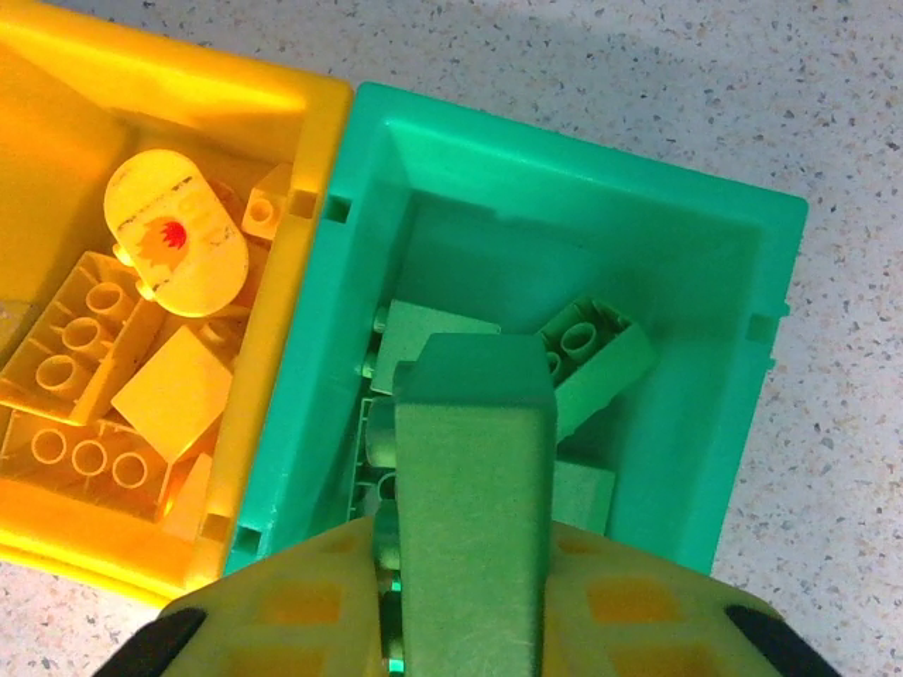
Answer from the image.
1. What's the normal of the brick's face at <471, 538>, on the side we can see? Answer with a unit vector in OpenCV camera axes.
x=-0.05, y=0.24, z=-0.97
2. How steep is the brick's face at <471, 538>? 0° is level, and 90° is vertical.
15°
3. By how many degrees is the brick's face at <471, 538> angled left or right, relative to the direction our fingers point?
2° left
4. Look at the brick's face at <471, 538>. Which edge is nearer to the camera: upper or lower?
the upper edge
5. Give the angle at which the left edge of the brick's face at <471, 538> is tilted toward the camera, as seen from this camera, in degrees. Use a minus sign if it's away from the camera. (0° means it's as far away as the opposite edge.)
-1
